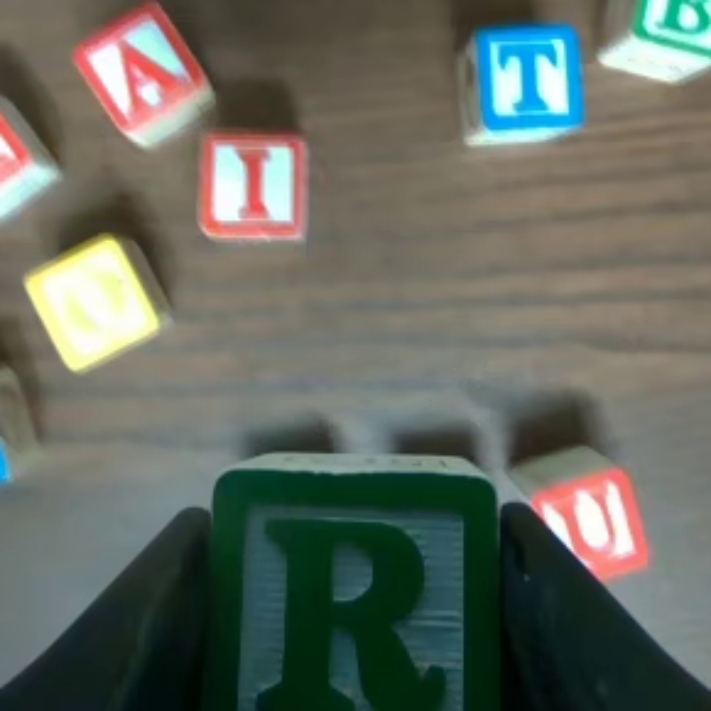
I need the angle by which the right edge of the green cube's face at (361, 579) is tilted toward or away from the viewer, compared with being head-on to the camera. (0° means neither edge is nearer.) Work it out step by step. Normal (right, down, forward): [-0.04, -0.13, -0.99]
Result: 2° toward the viewer
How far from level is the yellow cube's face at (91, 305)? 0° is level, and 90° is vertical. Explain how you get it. Normal (right, down, forward): [0.07, 0.12, -0.99]
Up: [0.07, 0.12, -0.99]
Result: 0°
